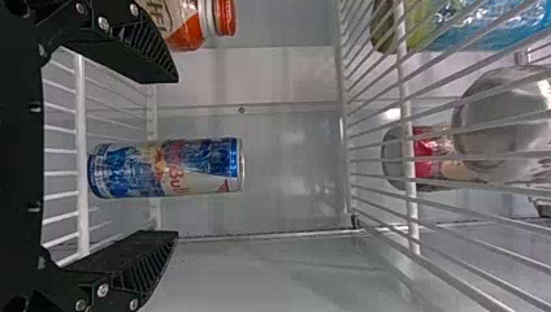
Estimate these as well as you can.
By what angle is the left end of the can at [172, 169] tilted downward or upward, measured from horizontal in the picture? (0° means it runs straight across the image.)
downward by 2 degrees

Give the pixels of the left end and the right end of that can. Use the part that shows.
[87, 172] and [244, 166]

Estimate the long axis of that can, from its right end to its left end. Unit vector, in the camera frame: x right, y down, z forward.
(-1.00, 0.04, -0.02)

